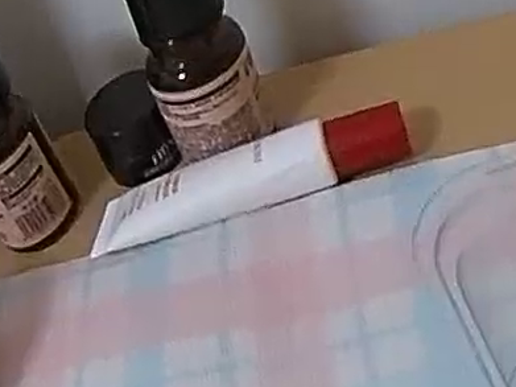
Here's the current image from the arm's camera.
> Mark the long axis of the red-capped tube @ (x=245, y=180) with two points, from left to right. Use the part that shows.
(x=86, y=235) and (x=409, y=128)
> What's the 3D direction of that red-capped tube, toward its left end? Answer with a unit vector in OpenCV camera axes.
(-0.93, 0.29, 0.24)
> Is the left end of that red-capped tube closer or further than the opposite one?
further
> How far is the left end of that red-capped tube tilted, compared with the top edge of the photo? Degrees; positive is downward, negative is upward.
18
